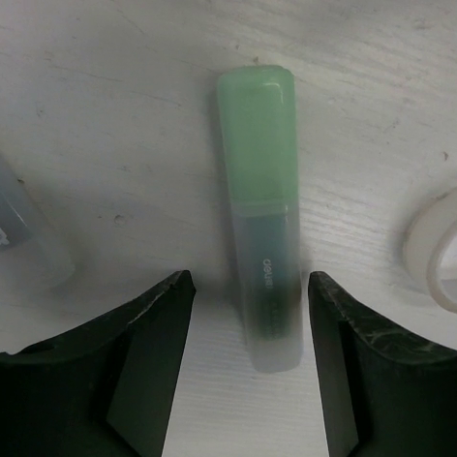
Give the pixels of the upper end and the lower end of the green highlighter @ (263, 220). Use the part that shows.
(246, 66) and (280, 371)
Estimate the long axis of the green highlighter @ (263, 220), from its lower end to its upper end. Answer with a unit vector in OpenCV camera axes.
x=-0.14, y=-0.91, z=-0.40
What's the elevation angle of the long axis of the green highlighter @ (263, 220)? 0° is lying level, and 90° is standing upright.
2 degrees
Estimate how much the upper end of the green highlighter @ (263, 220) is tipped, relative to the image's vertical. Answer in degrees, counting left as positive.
6
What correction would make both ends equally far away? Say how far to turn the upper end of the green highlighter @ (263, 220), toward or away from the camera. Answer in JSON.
{"turn": "away", "degrees": 27}
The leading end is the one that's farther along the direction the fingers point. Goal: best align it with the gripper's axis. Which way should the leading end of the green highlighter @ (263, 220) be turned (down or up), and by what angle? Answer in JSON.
{"turn": "down", "degrees": 65}
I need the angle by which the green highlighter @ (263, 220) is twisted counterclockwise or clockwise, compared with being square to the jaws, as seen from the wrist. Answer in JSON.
{"direction": "counterclockwise", "degrees": 6}
